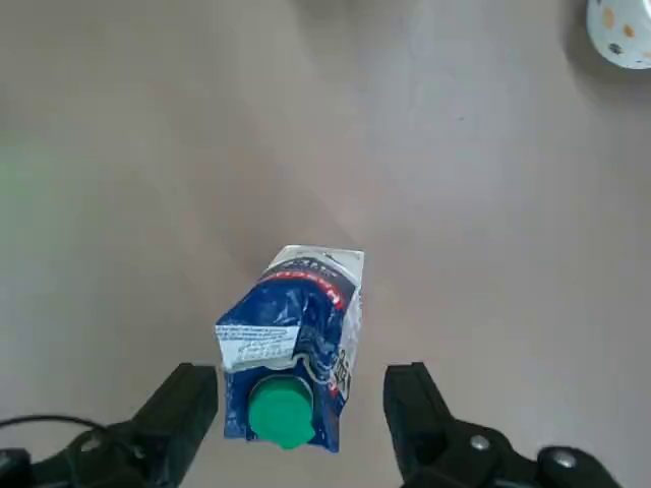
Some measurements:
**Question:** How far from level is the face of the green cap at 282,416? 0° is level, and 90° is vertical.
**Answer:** 7°

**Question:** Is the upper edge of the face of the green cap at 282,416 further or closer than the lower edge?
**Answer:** closer

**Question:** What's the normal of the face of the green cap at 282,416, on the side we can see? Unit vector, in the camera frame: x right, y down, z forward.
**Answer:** [0.01, 0.23, -0.97]

